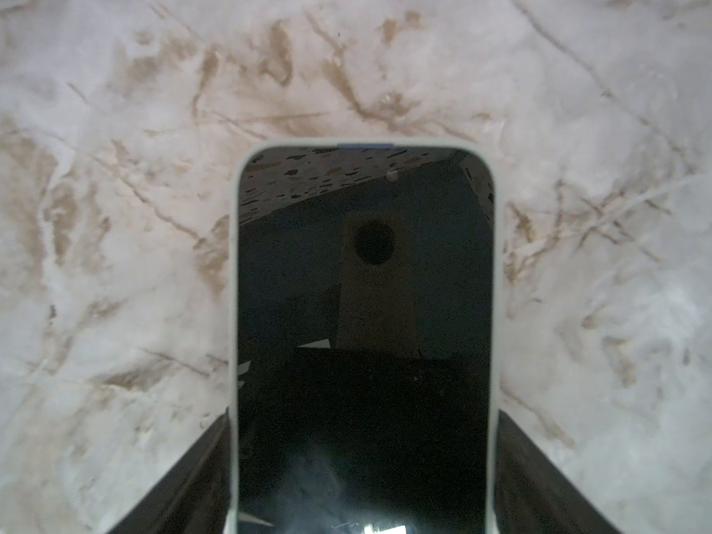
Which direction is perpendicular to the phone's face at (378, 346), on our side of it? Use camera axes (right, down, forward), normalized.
x=-0.02, y=0.04, z=-1.00
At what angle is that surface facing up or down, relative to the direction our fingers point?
28° up
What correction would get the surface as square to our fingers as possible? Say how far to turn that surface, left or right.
turn it 1° right
